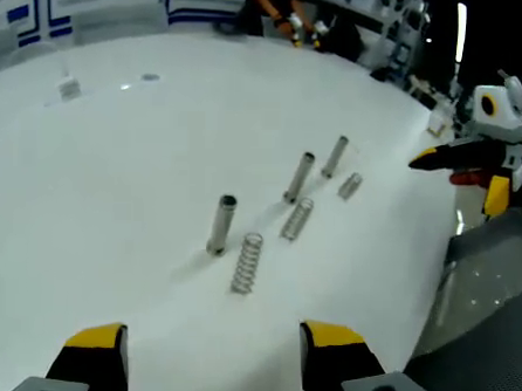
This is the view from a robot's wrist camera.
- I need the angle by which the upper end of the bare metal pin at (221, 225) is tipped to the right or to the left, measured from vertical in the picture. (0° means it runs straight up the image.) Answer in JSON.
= {"direction": "right", "degrees": 15}
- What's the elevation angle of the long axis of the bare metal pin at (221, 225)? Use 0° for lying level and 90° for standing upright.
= 89 degrees
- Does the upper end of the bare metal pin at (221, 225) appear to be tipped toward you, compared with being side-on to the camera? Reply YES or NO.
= YES
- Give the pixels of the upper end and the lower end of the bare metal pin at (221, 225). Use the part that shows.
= (229, 195) and (213, 255)
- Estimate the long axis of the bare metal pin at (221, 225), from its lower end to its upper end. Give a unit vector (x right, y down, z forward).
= (0.28, -0.70, -0.66)
